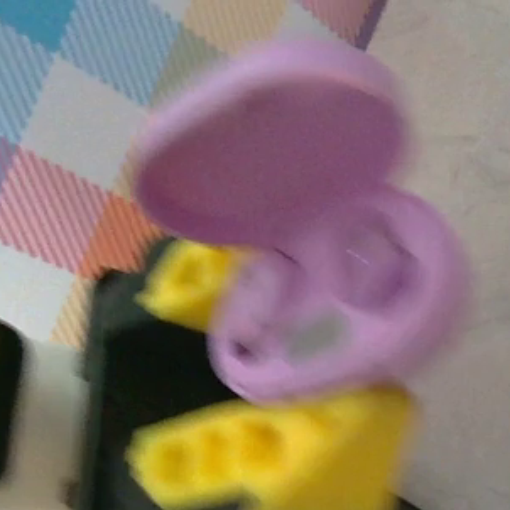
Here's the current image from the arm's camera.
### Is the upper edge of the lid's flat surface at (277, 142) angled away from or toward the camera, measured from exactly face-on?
toward the camera

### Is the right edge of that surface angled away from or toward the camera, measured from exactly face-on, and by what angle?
1 deg toward the camera

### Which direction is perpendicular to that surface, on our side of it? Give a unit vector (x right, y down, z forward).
[-0.02, 0.84, -0.54]

